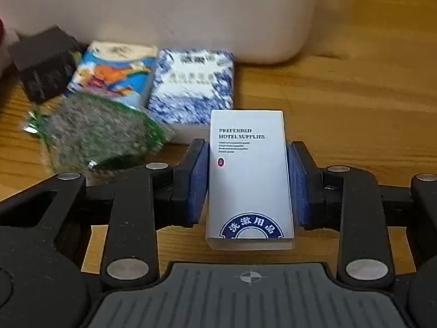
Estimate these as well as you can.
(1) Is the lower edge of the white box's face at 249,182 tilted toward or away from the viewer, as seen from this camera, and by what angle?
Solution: 26° toward
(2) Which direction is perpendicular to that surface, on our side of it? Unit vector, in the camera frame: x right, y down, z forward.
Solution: (-0.03, -0.48, -0.88)
